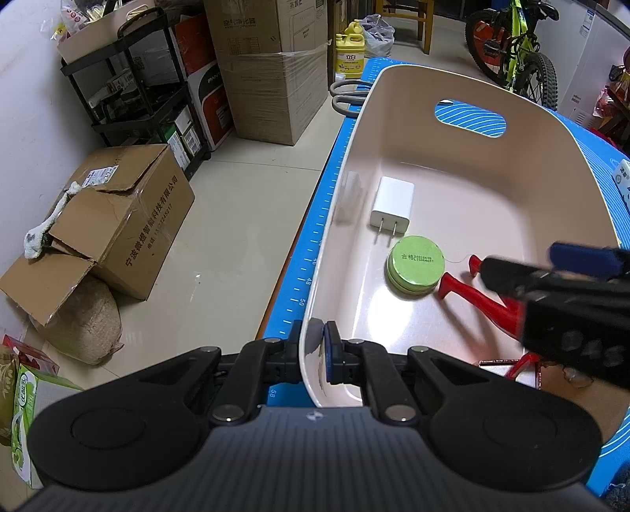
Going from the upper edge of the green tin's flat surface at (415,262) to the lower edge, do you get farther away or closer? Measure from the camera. Closer.
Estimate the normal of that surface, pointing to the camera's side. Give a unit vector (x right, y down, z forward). [-0.02, -0.45, -0.89]
